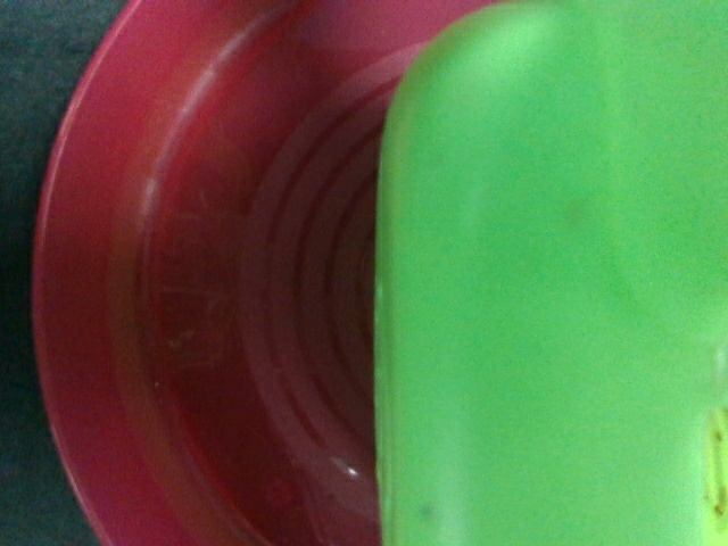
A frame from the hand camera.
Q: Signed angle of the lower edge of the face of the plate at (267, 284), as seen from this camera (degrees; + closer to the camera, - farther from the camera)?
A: -2
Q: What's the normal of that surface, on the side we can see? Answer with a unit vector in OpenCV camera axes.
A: [0.05, 0.01, -1.00]
